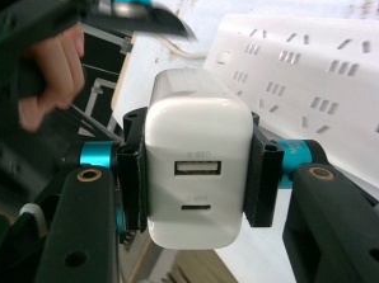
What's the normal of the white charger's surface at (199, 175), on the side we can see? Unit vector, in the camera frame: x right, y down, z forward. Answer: x=0.09, y=0.33, z=-0.94
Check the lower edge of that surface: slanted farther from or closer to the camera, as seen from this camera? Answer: farther from the camera
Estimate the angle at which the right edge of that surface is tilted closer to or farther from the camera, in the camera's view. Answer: farther from the camera by 8°
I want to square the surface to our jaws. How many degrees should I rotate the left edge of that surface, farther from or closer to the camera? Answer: turn it closer to the camera by 1°
